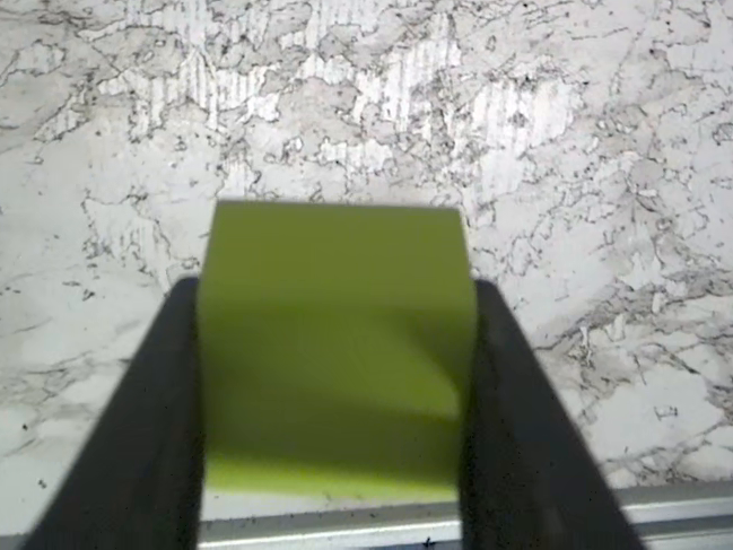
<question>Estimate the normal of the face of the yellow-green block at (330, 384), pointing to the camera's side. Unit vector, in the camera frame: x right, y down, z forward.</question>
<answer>(0.04, 0.61, -0.79)</answer>
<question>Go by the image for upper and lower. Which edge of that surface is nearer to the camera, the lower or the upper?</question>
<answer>Upper</answer>
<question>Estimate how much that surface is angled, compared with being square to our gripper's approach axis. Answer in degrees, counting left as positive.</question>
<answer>1</answer>
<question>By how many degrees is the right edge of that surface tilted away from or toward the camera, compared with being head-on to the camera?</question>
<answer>0°</answer>
